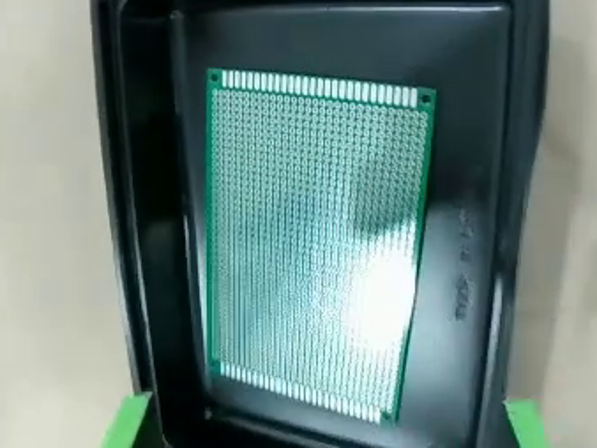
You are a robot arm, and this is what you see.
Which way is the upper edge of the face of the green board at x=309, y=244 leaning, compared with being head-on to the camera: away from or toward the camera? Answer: toward
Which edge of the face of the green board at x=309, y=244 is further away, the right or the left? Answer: left
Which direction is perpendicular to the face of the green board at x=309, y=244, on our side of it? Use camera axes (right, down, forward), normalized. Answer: (-0.43, 0.28, -0.86)
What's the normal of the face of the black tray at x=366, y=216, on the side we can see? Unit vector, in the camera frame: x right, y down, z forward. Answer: (-0.44, 0.28, -0.85)
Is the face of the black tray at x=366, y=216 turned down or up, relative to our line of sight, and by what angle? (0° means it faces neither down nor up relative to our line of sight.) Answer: 17° down
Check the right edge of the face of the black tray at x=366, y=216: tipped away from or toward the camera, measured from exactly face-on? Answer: toward
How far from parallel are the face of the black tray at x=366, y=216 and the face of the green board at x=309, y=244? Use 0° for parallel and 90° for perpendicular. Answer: 0°
